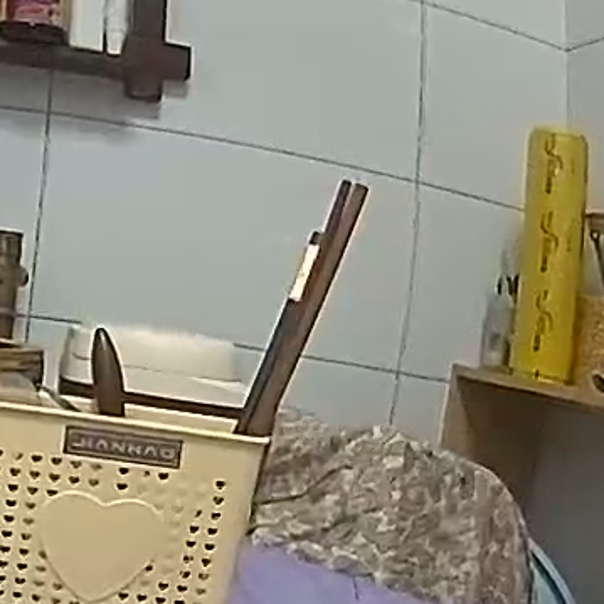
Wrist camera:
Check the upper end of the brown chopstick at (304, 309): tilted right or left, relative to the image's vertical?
right
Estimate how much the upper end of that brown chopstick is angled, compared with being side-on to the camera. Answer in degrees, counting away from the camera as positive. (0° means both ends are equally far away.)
-9
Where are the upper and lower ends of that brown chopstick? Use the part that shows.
(357, 181) and (245, 436)
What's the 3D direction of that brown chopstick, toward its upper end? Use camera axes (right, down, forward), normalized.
(0.42, -0.90, -0.14)
